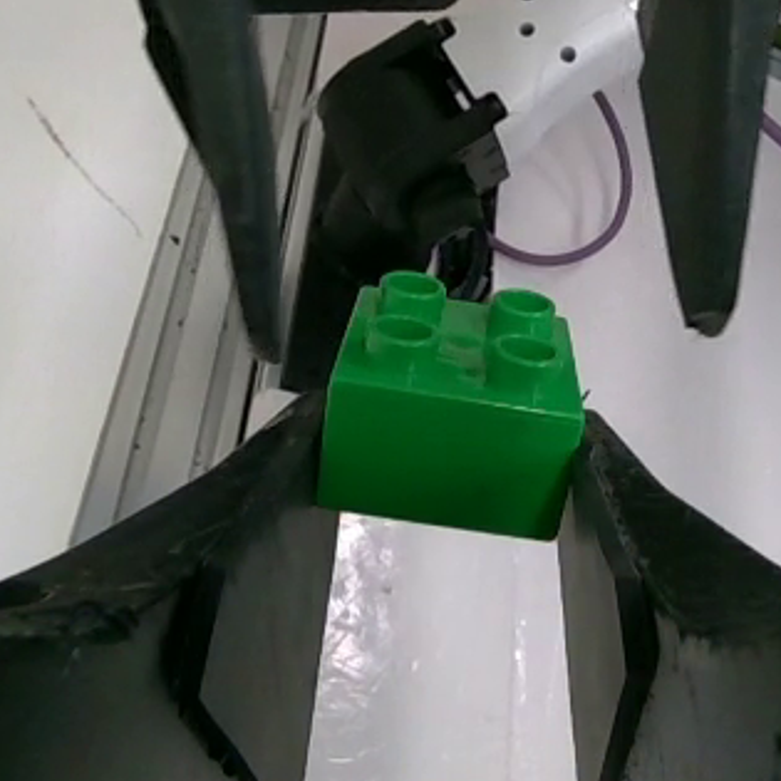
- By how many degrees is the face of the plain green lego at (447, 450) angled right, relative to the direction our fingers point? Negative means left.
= 0
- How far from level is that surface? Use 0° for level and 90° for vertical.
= 57 deg
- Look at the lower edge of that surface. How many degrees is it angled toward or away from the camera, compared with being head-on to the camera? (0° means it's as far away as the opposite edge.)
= 29 deg away
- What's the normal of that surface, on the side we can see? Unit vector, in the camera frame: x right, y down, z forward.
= [-0.10, 0.44, -0.89]
